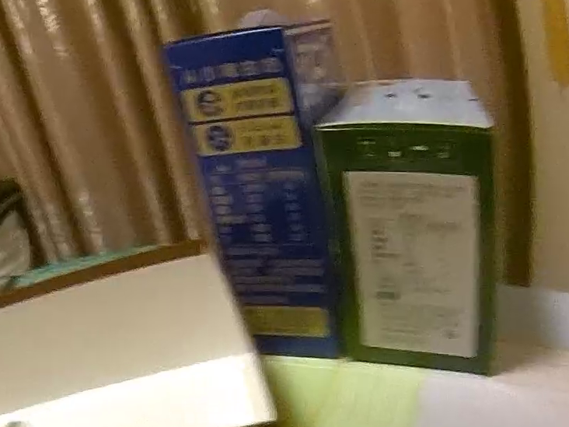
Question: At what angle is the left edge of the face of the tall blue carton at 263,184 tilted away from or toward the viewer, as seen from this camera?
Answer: away from the viewer by 16°

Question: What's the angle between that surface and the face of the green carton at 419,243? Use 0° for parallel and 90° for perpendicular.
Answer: 1°

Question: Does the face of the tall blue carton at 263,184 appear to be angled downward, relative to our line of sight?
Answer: yes

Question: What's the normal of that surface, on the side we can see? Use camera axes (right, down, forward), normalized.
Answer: [-0.23, 0.35, -0.91]

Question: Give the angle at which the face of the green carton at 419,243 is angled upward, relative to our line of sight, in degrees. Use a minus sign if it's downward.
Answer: -22

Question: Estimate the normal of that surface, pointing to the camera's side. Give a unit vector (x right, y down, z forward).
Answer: [-0.25, 0.35, -0.90]

